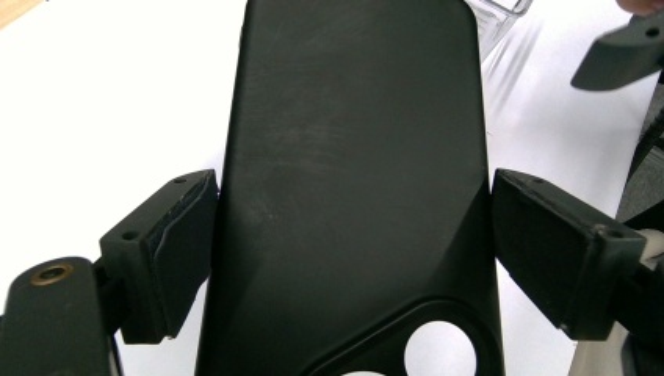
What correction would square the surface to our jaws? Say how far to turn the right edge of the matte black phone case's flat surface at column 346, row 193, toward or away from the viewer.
Turn it 5 deg toward the viewer.

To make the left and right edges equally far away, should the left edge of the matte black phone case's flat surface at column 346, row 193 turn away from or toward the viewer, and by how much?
Turn it 7 deg away from the viewer.

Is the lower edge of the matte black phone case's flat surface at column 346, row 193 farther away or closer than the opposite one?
Closer.

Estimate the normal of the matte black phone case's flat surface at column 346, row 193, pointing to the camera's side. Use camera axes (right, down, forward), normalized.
(0.08, -0.24, -0.97)

